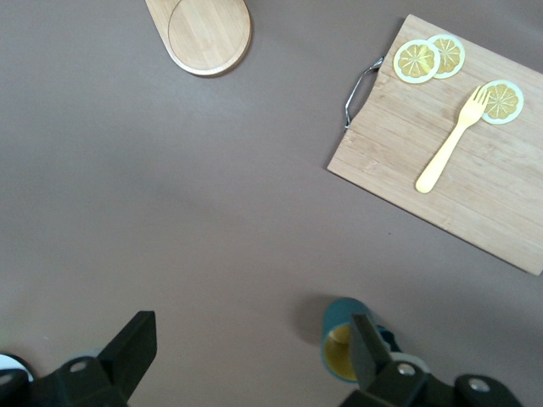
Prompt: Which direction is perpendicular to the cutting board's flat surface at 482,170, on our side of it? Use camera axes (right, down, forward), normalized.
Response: (-0.14, 0.08, -0.99)

